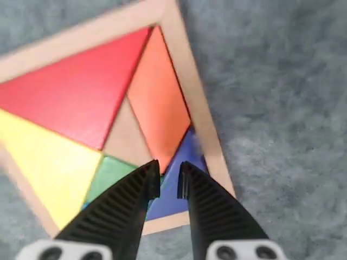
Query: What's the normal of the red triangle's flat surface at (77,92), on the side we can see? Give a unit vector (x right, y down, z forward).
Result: [-0.05, 0.36, -0.93]
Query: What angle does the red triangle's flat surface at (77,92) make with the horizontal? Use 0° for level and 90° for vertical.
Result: 1°.
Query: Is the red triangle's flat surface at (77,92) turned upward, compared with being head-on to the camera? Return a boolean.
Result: False
